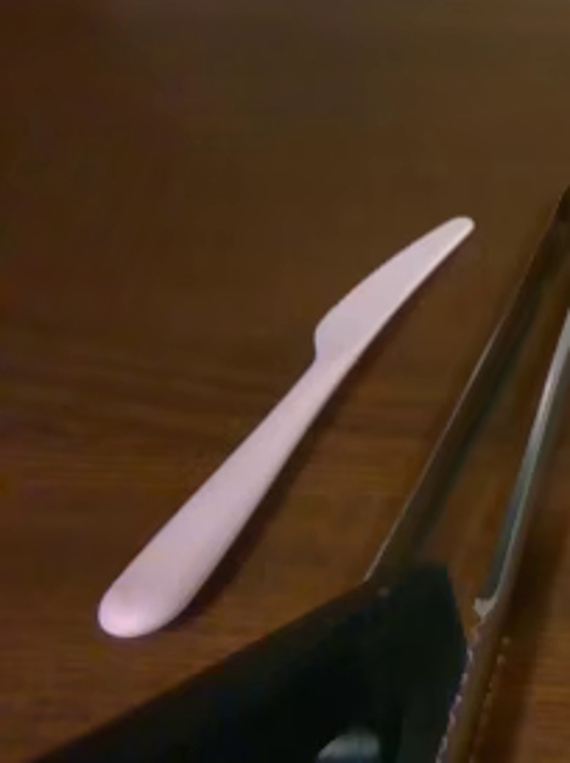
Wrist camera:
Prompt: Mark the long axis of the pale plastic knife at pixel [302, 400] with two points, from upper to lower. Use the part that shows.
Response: [450, 207] and [118, 636]

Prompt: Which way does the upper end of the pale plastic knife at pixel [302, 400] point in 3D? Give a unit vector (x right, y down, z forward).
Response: [0.48, -0.72, 0.49]

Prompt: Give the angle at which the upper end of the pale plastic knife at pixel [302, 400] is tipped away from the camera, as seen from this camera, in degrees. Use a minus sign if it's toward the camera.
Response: 31

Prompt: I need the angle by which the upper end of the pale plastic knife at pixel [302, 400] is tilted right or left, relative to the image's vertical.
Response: 38° right

